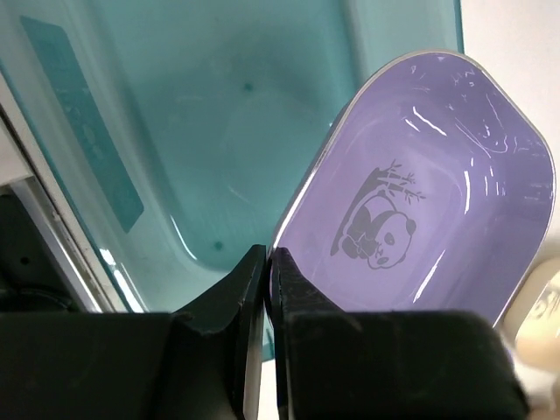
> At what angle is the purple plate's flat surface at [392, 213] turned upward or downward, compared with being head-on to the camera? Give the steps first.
Normal (right, down, forward): [0.28, 0.13, -0.95]
Result: downward by 10 degrees
